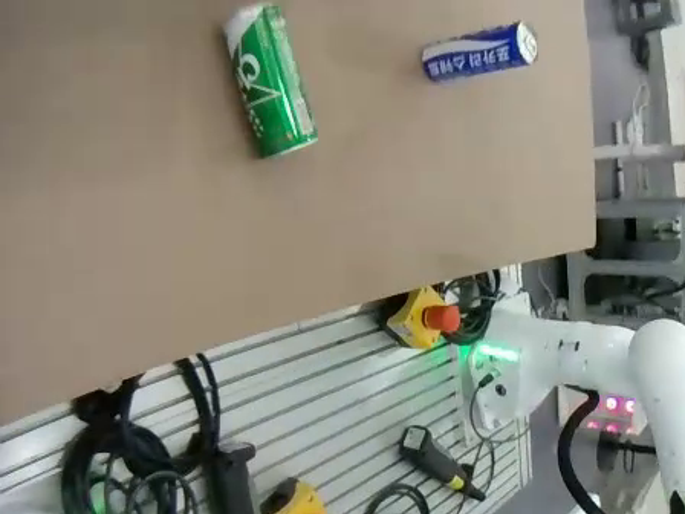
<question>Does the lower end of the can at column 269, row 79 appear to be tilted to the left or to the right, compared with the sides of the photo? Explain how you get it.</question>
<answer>Ends: lower column 291, row 151; upper column 248, row 7
Result: right</answer>
